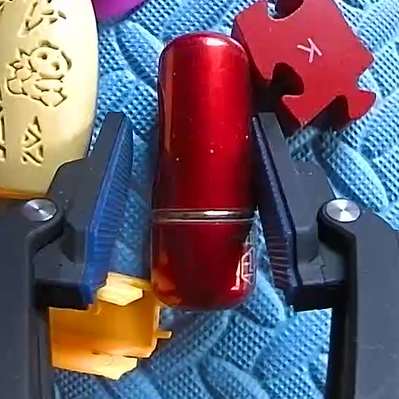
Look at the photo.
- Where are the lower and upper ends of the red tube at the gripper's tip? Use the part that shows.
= (200,310) and (204,32)
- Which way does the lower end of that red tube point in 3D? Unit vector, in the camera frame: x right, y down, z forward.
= (-0.01, 1.00, -0.01)
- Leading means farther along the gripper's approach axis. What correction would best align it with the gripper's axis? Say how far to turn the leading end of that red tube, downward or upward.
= Turn it 50 degrees downward
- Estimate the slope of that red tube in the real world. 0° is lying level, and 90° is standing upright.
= 2 degrees
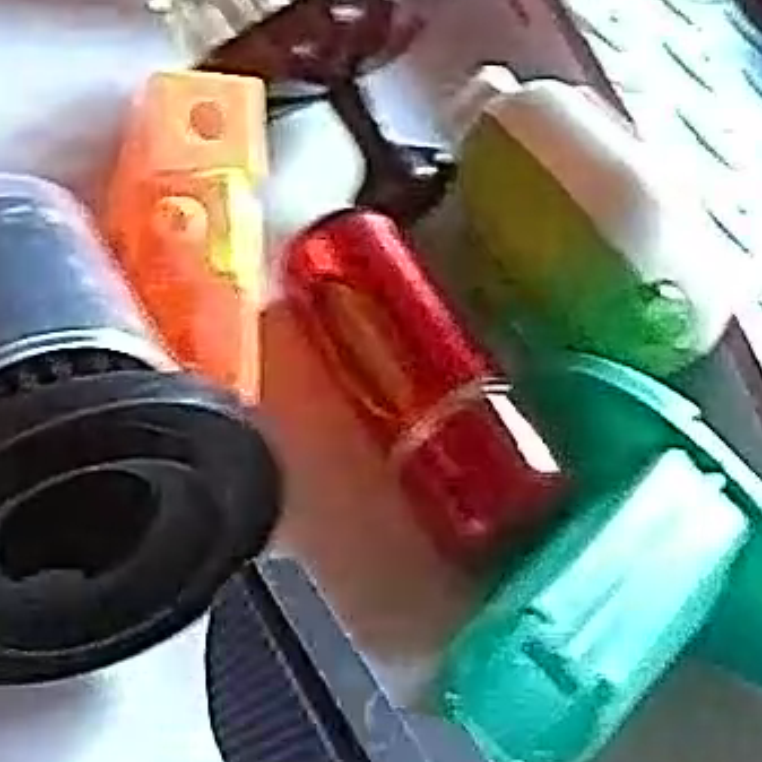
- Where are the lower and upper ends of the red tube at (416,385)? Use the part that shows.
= (515,547) and (312,225)
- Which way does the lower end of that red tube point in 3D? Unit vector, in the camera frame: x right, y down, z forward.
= (0.49, 0.76, -0.42)
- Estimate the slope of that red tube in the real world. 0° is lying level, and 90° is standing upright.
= 1 degree
